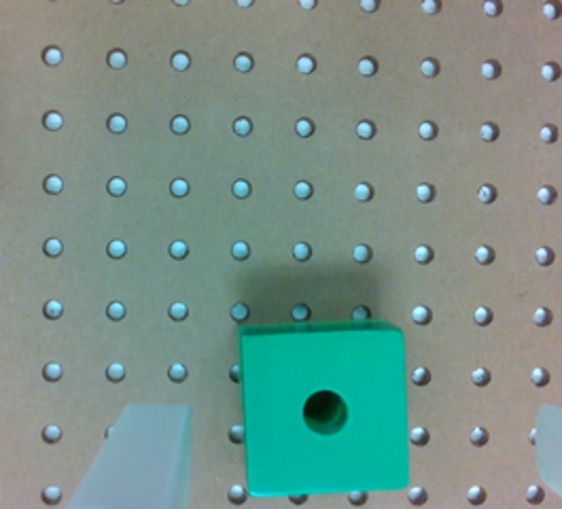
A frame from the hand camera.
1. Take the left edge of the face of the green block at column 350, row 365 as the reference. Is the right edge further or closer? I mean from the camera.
further
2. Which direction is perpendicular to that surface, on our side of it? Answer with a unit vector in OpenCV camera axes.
(0.14, 0.05, -0.99)
